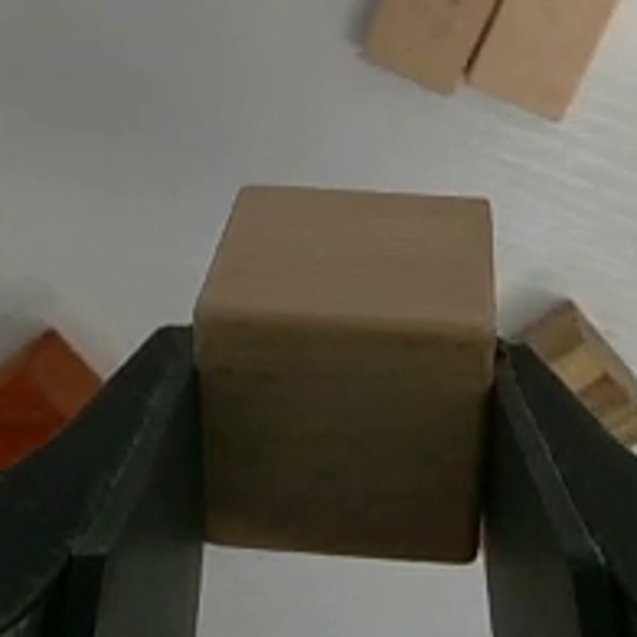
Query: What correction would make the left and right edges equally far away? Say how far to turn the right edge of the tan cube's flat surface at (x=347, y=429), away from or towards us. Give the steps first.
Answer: Normal (right, down, forward): (-0.11, 0.51, -0.86)
Result: turn it 6 degrees away from us
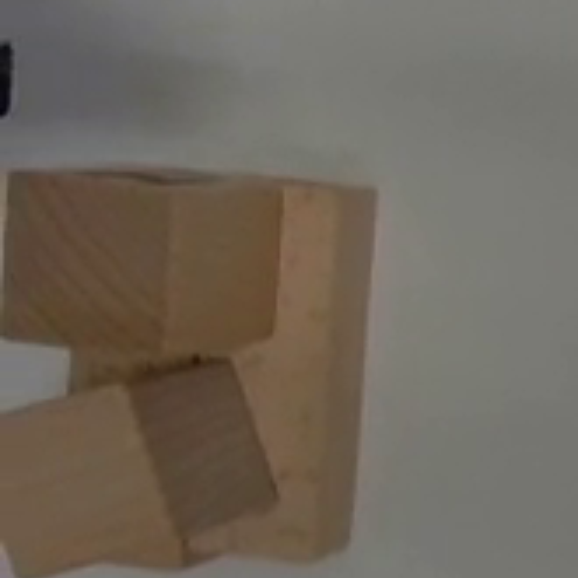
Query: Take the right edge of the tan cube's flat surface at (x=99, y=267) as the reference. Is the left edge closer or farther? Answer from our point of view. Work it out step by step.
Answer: Normal (right, down, forward): (-0.52, 0.02, -0.85)
Result: farther
